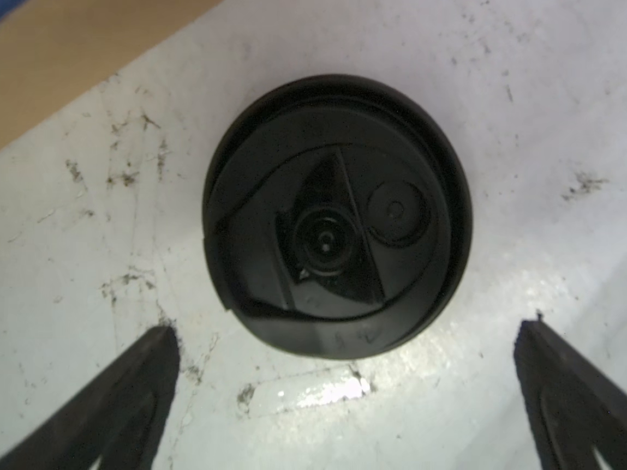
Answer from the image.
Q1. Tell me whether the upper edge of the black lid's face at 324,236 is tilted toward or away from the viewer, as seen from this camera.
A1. toward the viewer

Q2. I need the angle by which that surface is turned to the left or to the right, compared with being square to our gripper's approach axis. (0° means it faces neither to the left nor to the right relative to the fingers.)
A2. 7° to the left

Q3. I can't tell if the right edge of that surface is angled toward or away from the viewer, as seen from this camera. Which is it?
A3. toward the viewer

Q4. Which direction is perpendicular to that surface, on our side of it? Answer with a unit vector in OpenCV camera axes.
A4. (-0.17, 0.31, -0.94)

